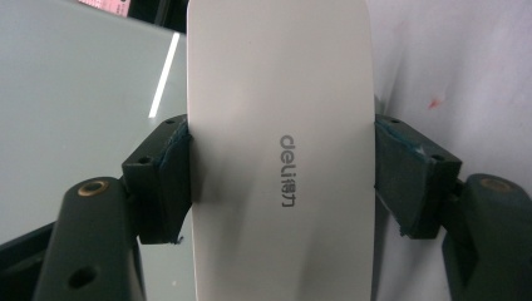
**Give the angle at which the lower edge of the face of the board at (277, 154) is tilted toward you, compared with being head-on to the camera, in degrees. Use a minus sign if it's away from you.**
-7

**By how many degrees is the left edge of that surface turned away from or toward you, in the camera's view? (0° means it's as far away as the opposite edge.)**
4° toward me

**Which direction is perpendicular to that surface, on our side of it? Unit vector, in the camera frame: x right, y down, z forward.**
x=0.03, y=0.10, z=-0.99

